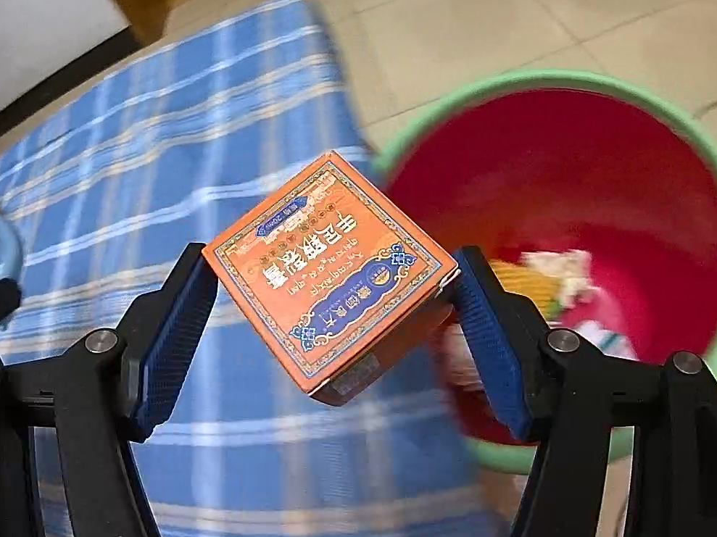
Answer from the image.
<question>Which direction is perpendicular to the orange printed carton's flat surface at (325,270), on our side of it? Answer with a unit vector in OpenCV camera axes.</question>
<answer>(-0.17, -0.37, -0.91)</answer>
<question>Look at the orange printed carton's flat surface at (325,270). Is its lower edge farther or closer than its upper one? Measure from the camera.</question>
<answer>closer</answer>
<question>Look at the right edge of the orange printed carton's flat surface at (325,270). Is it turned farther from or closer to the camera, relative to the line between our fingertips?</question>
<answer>closer to the camera</answer>
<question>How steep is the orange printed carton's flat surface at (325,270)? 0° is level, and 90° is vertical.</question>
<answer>8 degrees</answer>
